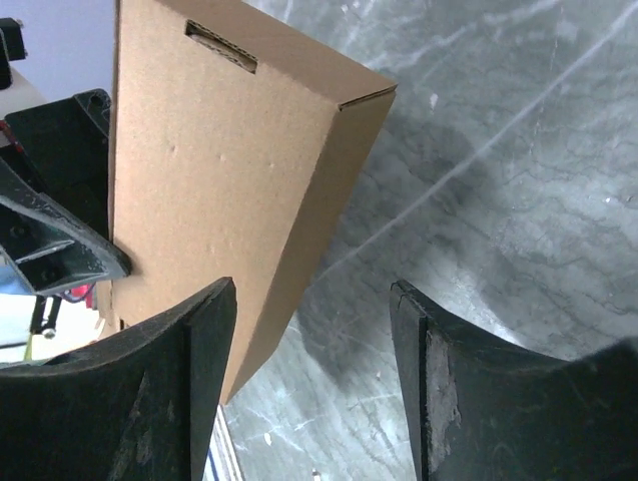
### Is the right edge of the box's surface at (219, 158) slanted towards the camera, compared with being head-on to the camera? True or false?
True.

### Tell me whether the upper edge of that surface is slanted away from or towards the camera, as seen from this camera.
Towards the camera.

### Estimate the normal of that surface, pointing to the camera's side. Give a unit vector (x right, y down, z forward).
[-0.49, 0.41, -0.77]

